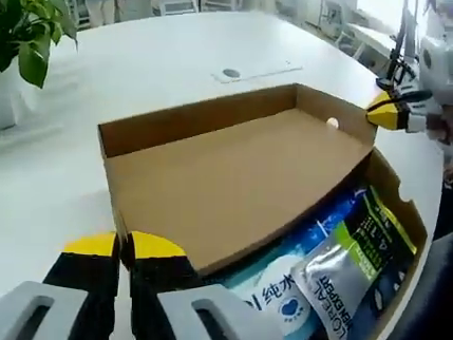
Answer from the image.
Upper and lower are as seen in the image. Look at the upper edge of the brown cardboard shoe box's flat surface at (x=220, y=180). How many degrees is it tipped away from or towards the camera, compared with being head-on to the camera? 46° away.
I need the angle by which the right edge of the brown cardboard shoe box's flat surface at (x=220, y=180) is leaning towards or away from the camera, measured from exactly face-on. 9° away.
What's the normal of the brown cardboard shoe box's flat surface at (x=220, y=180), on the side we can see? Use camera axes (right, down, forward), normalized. (0.12, -0.74, -0.66)
